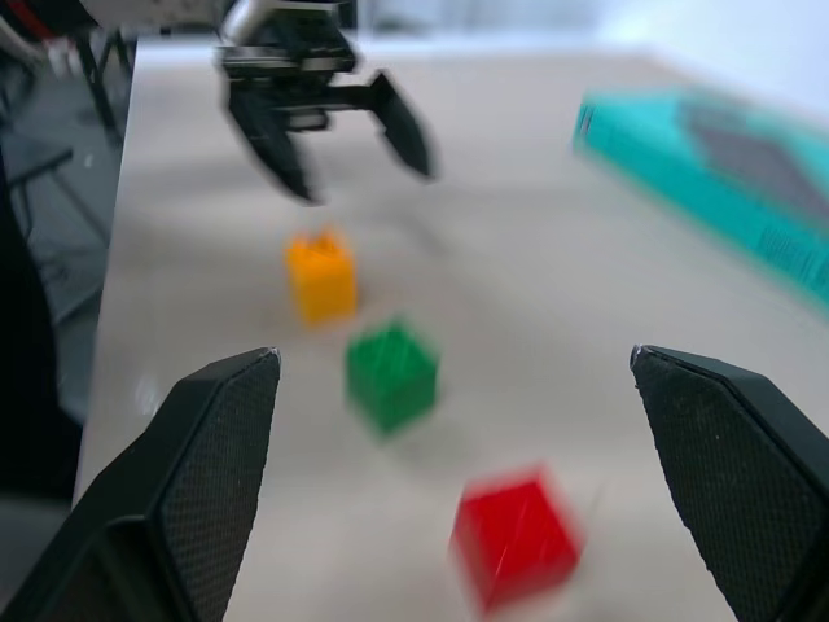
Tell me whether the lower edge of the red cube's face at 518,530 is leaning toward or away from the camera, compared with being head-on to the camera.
toward

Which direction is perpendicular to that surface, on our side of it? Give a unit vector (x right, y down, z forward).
[0.01, -0.73, -0.69]

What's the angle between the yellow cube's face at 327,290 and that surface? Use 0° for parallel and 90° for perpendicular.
88°

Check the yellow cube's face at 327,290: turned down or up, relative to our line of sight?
down

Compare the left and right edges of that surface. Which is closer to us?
left

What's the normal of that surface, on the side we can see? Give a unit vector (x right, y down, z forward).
[0.45, 0.59, -0.67]

